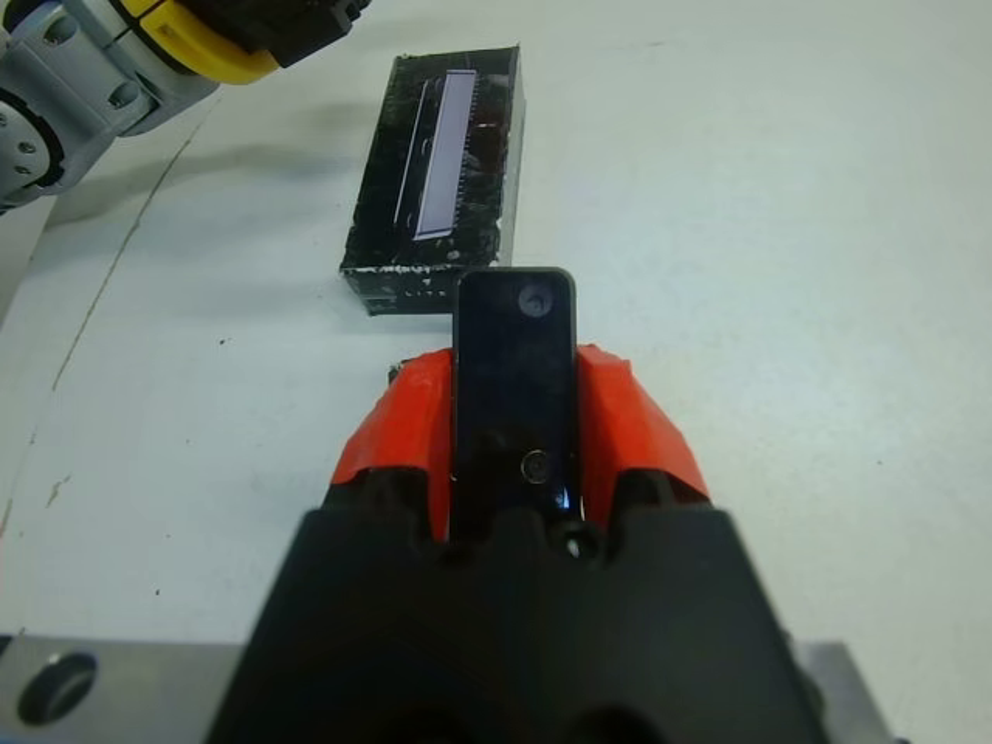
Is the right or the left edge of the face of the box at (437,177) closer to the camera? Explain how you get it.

Normal (right, down, forward): (-0.16, -0.45, -0.88)
Result: the right edge

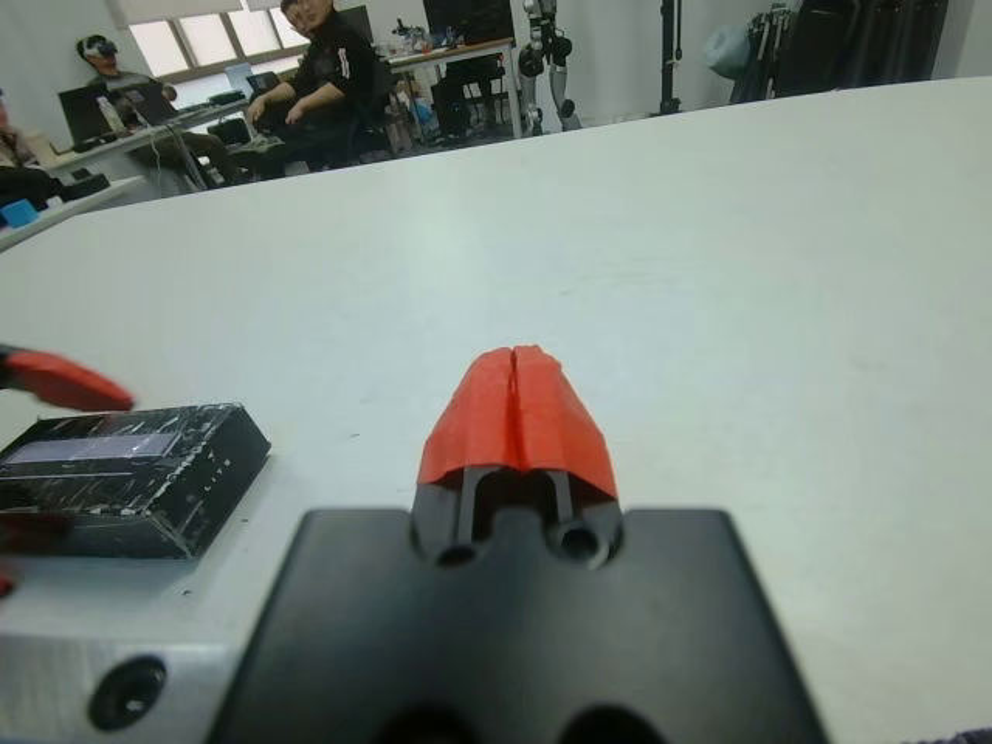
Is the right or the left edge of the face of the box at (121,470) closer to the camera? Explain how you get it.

Normal (right, down, forward): (-0.19, -0.81, -0.56)
Result: the right edge

